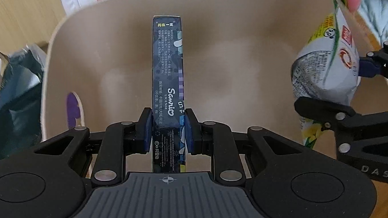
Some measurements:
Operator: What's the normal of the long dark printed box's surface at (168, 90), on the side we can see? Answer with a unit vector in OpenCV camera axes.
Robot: x=0.13, y=-0.13, z=-0.98
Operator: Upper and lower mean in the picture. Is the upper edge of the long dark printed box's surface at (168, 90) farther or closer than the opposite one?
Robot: farther
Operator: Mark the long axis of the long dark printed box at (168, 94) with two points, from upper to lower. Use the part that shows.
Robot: (167, 16) and (169, 172)
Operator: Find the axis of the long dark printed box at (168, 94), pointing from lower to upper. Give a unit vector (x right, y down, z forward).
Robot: x=-0.04, y=-0.99, z=0.13
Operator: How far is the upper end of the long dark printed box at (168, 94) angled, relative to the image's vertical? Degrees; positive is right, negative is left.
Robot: -1
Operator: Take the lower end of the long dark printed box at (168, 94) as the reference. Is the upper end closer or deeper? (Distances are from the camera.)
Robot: deeper
